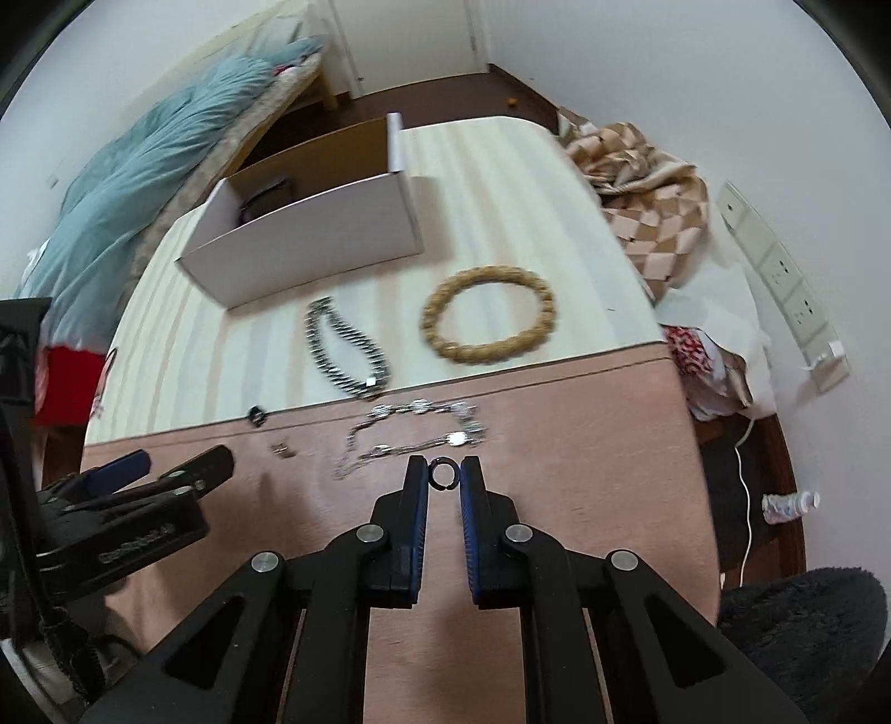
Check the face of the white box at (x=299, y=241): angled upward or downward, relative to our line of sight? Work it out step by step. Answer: Normal (right, down, forward): x=0.13, y=0.87, z=-0.47
Result: downward
